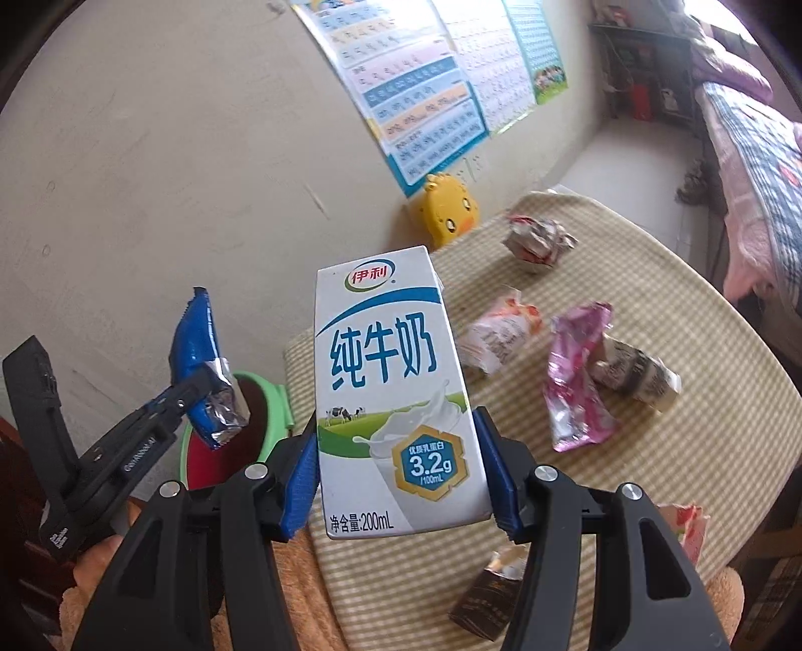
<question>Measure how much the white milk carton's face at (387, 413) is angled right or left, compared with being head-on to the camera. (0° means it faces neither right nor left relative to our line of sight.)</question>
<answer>left by 11 deg</answer>
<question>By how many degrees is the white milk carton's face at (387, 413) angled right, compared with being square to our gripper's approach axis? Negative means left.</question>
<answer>-12</answer>
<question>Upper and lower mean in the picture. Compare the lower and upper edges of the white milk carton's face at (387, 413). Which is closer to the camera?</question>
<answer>lower</answer>
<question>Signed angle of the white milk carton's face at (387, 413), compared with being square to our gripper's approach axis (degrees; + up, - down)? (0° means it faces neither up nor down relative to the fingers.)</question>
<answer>45</answer>
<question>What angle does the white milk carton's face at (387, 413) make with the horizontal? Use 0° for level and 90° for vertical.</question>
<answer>17 deg</answer>
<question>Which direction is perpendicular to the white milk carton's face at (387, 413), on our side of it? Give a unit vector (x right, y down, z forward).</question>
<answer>(-0.14, -0.53, -0.84)</answer>
